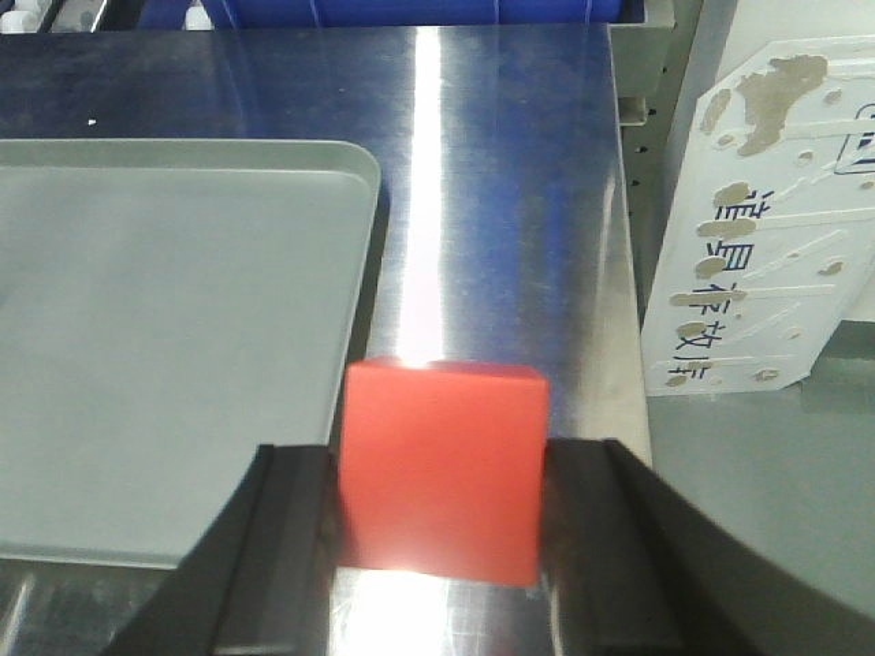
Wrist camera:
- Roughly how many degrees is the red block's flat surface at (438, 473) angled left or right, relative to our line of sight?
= 4° left.
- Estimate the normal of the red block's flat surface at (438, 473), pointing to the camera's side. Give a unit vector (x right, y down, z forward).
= [-0.08, 0.04, -1.00]
